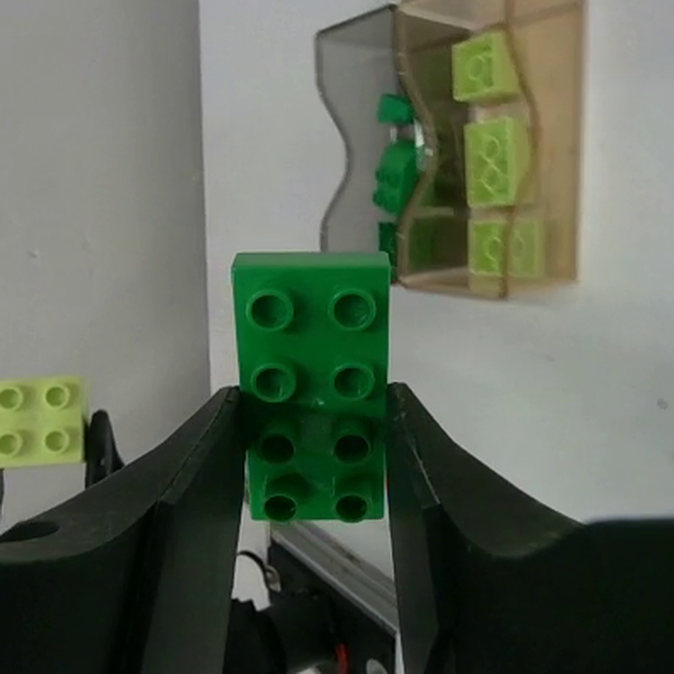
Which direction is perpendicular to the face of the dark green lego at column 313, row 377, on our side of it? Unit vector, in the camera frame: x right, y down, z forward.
x=-0.01, y=0.38, z=-0.93
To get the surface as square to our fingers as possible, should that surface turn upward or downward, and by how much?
turn it 30° downward
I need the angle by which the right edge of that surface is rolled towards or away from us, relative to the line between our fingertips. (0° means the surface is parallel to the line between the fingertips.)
0°
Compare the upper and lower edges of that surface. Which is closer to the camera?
the upper edge
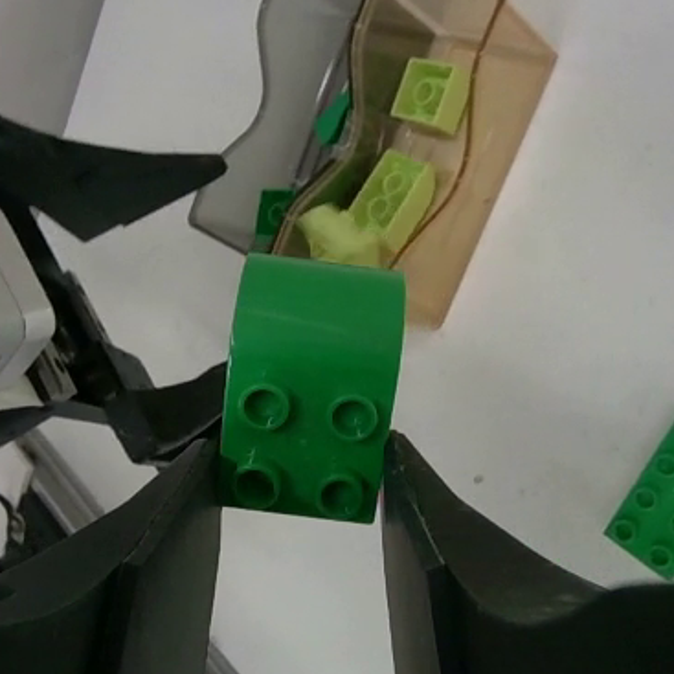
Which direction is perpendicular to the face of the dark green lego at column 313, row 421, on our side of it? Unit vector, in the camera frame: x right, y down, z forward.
x=0.00, y=0.12, z=-0.99
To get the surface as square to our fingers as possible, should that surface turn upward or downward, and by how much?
turn it 41° downward
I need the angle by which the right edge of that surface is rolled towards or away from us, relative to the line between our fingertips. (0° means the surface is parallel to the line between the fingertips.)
0°
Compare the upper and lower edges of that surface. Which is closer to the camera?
the upper edge
